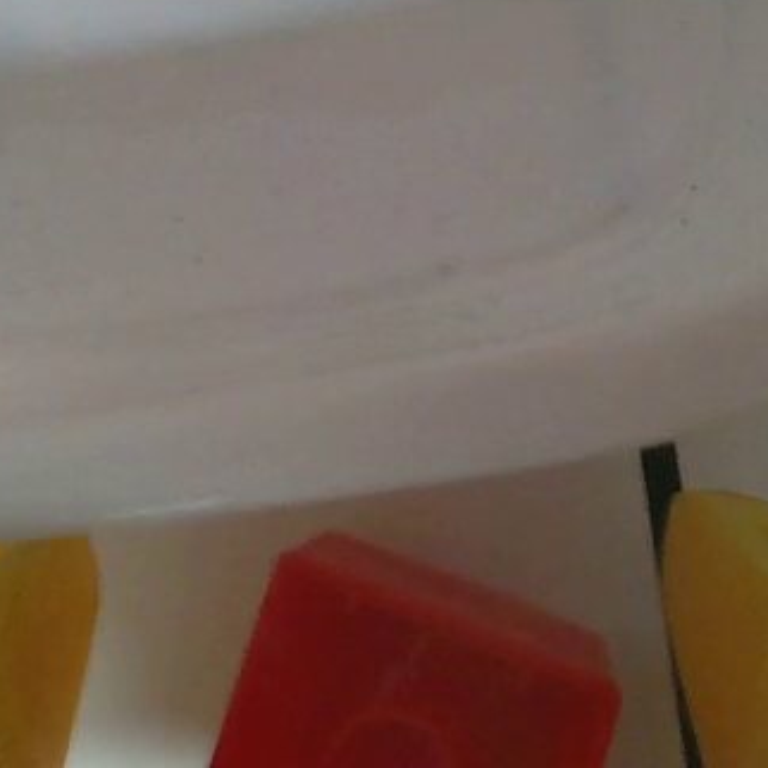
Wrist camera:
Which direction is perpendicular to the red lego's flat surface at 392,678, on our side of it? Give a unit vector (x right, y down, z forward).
(-0.16, 0.02, -0.99)

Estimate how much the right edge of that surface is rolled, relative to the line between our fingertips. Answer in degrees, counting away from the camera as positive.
-10

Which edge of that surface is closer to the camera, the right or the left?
the right edge

